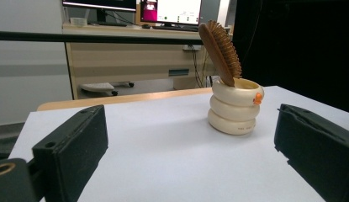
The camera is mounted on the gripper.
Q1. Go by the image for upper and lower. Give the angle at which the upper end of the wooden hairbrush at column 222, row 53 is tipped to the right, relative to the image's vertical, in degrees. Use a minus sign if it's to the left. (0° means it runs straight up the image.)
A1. -24

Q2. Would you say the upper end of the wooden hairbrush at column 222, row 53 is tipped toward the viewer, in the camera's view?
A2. Yes.

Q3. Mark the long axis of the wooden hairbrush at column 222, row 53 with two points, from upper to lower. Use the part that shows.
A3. column 207, row 20 and column 236, row 85

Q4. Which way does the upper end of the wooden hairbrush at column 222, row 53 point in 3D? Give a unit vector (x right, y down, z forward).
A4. (-0.47, -0.84, -0.28)

